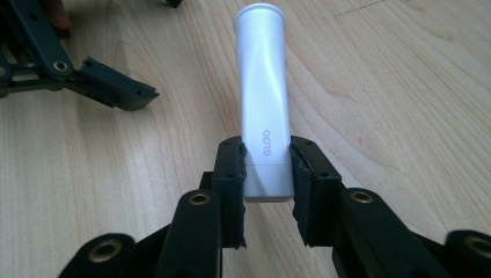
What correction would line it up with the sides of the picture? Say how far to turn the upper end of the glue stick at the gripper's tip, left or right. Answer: Turn it right by 5 deg
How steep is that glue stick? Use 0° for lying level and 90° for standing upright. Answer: 11 deg
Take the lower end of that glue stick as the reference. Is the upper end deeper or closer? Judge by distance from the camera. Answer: Deeper
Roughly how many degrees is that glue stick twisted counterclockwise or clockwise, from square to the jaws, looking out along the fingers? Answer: Counterclockwise by 4 deg
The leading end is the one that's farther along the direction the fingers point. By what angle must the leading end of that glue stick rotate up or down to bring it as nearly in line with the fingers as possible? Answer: Turn it down by 59 deg
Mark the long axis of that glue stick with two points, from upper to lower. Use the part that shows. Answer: <255, 3> and <270, 201>
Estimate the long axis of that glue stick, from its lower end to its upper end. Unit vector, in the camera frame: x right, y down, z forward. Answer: x=-0.06, y=-0.97, z=0.22
